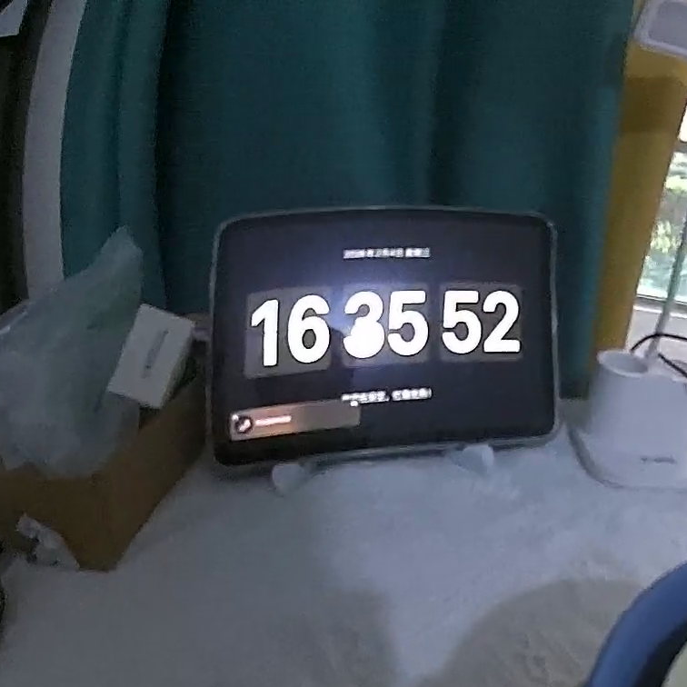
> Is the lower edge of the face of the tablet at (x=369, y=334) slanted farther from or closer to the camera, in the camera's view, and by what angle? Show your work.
Normal (right, down, forward): x=0.02, y=-0.20, z=-0.98
Result: Closer by 12°.
